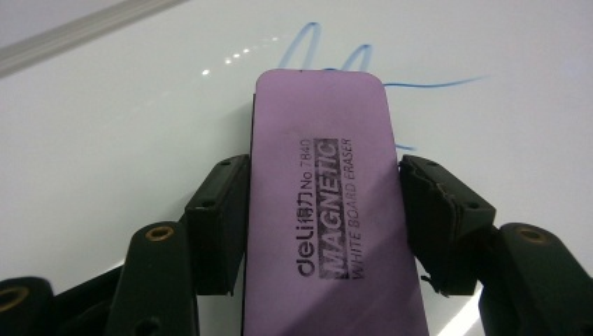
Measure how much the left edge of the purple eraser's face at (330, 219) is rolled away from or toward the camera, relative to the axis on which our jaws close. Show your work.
Normal (right, down, forward): (0.04, -0.42, -0.91)
Line between the fingertips: (1.00, 0.00, 0.00)
Result: Toward by 3 degrees.
